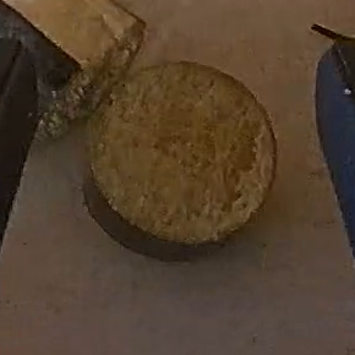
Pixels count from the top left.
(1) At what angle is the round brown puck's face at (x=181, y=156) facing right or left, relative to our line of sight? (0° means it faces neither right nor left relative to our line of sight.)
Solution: 9° right
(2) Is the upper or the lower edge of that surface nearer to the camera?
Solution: The lower edge
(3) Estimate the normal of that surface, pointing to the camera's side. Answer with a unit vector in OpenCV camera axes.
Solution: [0.14, -0.21, -0.97]
